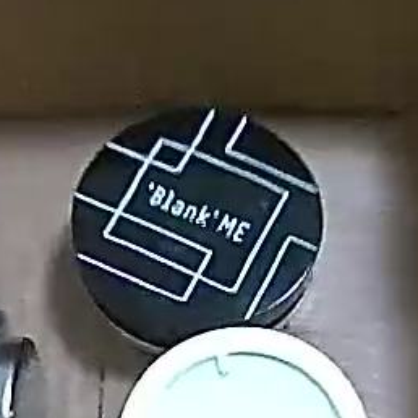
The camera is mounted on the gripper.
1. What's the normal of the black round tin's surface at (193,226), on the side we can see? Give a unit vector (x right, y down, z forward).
(-0.03, -0.43, -0.90)
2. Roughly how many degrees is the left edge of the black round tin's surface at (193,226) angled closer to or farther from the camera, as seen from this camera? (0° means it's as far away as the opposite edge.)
farther by 3 degrees
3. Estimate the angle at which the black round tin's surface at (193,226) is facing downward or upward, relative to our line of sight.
up by 25 degrees
